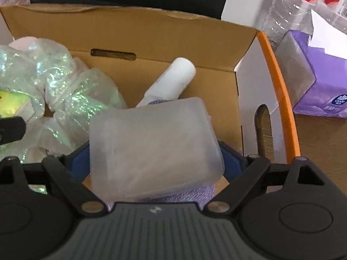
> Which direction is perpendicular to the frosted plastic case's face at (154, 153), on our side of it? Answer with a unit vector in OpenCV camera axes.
[0.10, -0.60, -0.80]
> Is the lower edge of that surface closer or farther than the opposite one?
closer
